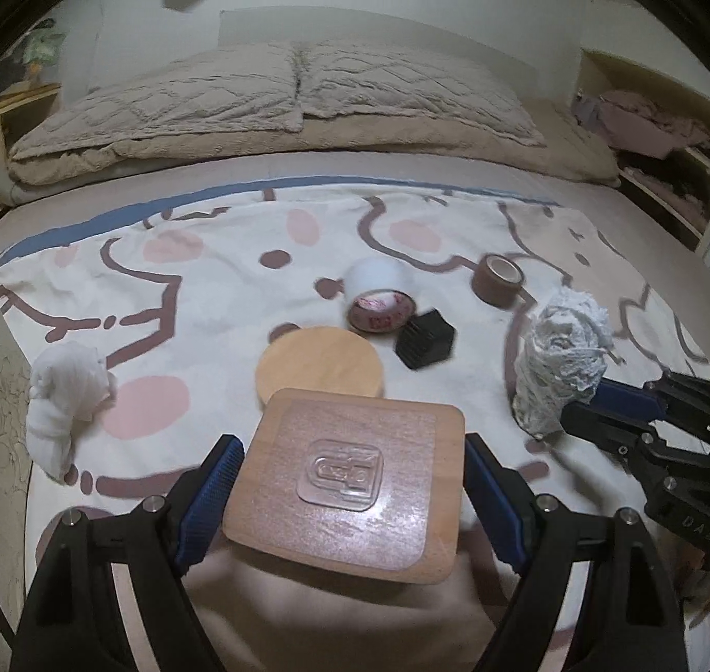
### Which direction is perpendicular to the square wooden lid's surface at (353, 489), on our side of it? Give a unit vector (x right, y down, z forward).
(-0.10, -0.70, -0.70)

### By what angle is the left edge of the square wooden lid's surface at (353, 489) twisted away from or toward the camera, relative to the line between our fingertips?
Away from the camera by 8 deg

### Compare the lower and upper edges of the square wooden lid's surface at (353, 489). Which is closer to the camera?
The lower edge

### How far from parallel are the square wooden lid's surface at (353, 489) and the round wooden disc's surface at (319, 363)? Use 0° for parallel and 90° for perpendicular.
9 deg

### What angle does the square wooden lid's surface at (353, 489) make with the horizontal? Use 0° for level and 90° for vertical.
11 deg

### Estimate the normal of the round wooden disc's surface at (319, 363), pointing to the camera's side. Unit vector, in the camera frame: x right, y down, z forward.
(0.06, -0.70, -0.71)

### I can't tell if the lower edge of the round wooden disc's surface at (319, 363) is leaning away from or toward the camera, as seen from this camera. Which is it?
Toward the camera

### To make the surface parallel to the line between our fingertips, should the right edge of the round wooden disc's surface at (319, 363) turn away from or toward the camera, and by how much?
Turn it toward the camera by 2 deg

